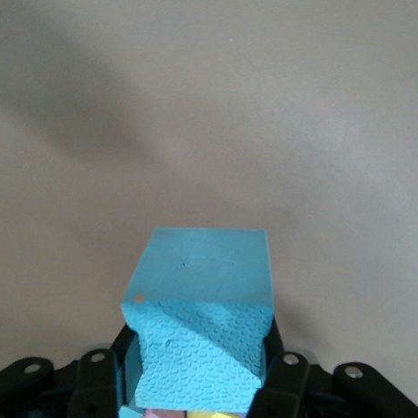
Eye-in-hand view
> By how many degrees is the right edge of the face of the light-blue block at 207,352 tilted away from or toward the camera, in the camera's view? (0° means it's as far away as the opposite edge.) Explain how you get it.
Normal (right, down, forward): x=-0.06, y=0.37, z=-0.93
Result: 5 degrees toward
